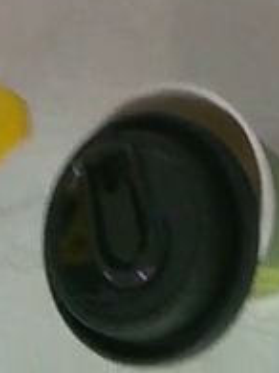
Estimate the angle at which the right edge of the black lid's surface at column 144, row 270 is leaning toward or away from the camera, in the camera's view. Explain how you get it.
Normal (right, down, forward): (-0.49, -0.07, -0.87)
Result: Toward the camera by 29°
